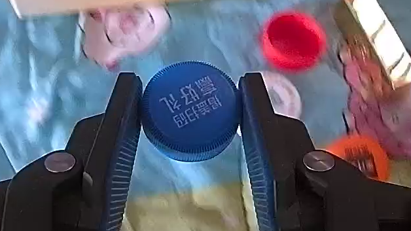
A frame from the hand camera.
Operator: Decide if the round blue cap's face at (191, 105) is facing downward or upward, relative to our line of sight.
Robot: Up
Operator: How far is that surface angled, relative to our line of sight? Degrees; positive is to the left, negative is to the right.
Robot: -5
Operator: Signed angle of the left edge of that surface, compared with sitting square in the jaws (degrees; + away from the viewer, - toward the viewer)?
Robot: -4
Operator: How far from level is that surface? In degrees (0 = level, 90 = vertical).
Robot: 5 degrees
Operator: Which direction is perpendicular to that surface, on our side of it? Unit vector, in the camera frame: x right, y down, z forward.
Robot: x=0.11, y=-0.35, z=-0.93
